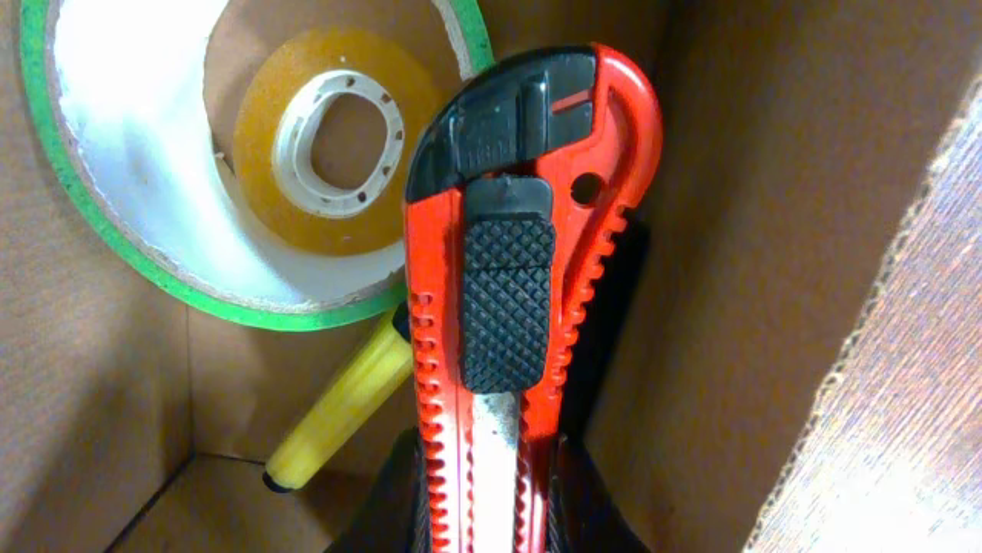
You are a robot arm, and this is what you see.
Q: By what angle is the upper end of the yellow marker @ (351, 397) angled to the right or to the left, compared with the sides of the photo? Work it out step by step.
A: Ends: upper (419, 315); lower (275, 491)
Result: to the right by 39°
